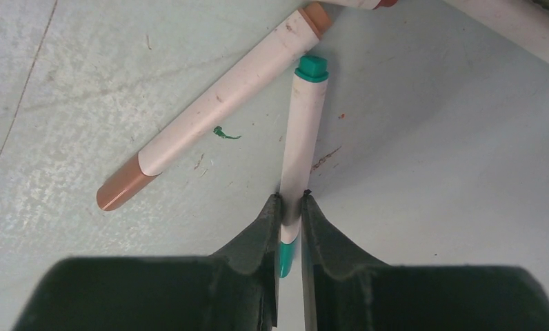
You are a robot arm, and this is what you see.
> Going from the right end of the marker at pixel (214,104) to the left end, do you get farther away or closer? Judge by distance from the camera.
farther away
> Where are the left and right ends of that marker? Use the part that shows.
(97,205) and (324,11)
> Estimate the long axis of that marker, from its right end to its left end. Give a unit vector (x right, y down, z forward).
(-0.76, 0.54, 0.36)
